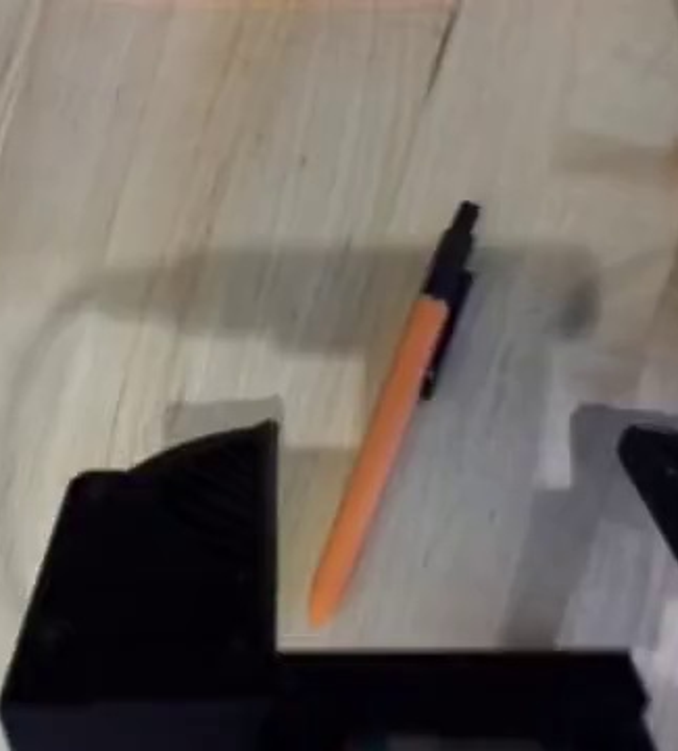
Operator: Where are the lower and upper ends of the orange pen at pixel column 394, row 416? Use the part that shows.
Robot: column 312, row 625 and column 476, row 205
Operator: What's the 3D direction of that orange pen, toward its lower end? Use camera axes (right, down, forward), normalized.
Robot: (-0.36, 0.93, 0.02)
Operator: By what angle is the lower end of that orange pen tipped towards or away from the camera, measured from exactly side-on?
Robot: Away by 3°
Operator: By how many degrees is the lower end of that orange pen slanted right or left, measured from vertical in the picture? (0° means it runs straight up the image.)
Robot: Left by 21°
